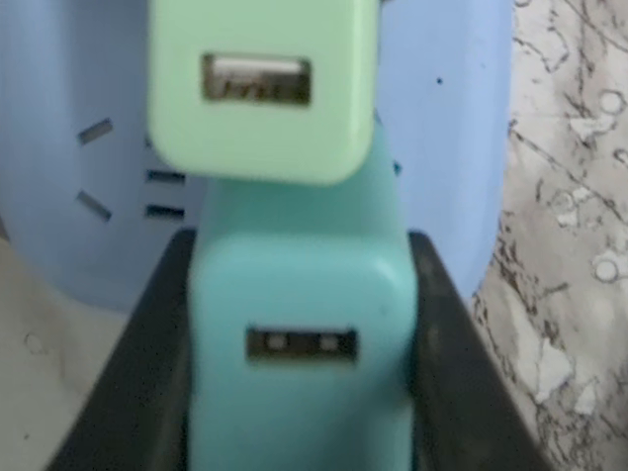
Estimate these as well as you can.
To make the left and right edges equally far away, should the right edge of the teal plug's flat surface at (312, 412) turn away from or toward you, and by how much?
turn it away from me by 1 degree
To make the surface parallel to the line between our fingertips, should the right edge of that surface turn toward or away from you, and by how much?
turn it away from me by 3 degrees
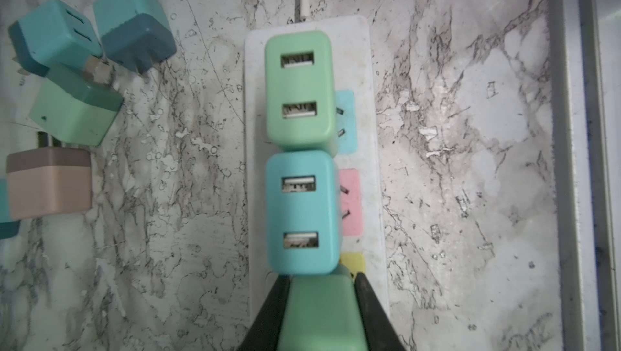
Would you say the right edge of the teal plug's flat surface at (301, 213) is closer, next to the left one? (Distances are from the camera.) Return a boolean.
true
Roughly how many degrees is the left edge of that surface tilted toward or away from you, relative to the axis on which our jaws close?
away by 6 degrees
